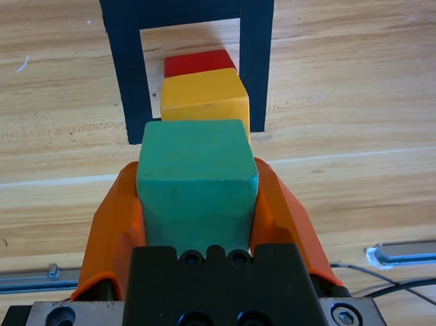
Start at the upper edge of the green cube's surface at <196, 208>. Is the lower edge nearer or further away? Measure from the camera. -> further away
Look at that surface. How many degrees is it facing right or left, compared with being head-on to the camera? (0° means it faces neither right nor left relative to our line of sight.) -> right by 3°
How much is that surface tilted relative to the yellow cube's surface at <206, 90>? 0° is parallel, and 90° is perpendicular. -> 86°
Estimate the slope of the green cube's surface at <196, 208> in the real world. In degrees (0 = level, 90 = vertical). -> 3°
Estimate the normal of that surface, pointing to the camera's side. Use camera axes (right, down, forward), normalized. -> x=0.10, y=0.54, z=-0.83
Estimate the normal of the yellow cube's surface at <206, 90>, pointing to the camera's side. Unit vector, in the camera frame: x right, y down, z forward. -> x=-0.06, y=-0.79, z=-0.61
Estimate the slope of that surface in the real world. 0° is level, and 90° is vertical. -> 89°
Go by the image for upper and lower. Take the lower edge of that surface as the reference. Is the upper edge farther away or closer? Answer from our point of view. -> farther away
